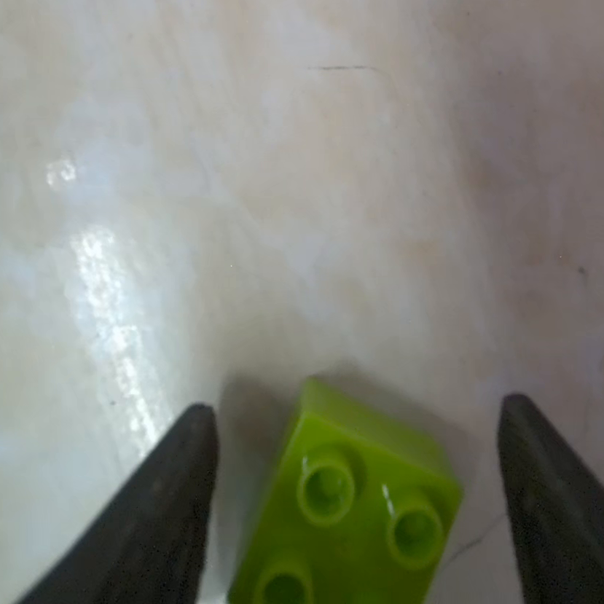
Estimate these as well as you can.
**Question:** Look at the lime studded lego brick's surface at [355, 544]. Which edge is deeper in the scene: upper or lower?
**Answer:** lower

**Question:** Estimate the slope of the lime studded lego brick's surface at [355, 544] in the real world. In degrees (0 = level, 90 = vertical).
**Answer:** 1 deg

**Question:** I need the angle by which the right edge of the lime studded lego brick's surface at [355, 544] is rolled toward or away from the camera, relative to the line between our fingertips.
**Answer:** away by 5 deg

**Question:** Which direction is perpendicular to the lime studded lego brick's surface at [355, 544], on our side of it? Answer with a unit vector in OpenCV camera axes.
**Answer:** x=-0.03, y=0.16, z=-0.99

